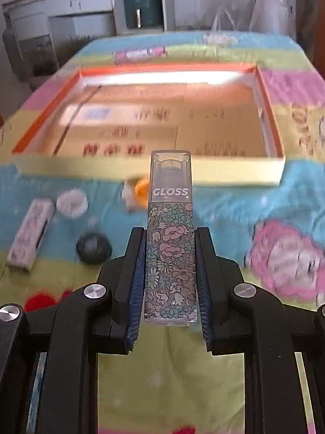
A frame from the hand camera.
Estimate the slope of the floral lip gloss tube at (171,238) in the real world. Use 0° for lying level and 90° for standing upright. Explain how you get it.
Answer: Ends: upper (172,149); lower (169,325)
Axis, lower to upper (right, down, forward): (0.03, -0.83, 0.56)
Up: (-0.09, -0.61, -0.79)
Result: 3 degrees
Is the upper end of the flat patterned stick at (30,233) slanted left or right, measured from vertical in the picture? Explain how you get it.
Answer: Ends: upper (45,196); lower (17,270)
Result: right
